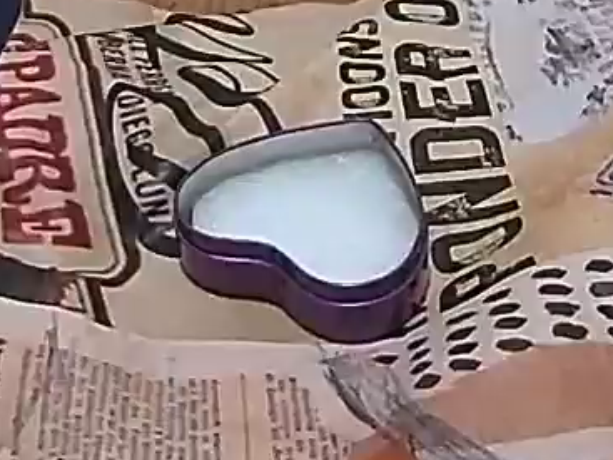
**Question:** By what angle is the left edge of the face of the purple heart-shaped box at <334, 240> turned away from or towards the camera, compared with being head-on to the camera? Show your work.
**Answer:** Normal (right, down, forward): x=-0.03, y=-0.68, z=-0.73
Result: 2° away.

